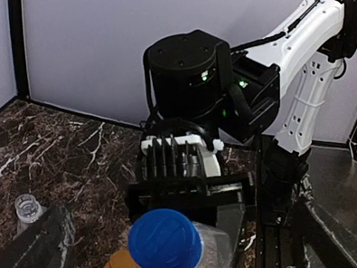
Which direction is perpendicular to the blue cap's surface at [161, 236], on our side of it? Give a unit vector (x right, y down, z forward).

[-0.13, -0.31, -0.94]

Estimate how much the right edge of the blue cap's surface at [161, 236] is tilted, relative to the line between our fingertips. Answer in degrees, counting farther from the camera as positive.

-6

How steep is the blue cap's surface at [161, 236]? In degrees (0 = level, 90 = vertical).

36°

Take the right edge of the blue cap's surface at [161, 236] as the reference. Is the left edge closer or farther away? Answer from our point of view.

farther away

